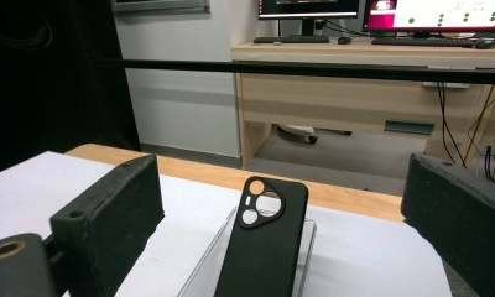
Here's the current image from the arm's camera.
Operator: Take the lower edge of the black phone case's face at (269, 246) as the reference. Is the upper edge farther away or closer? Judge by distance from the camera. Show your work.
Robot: Normal (right, down, forward): (-0.23, -0.49, -0.84)
Result: Farther away
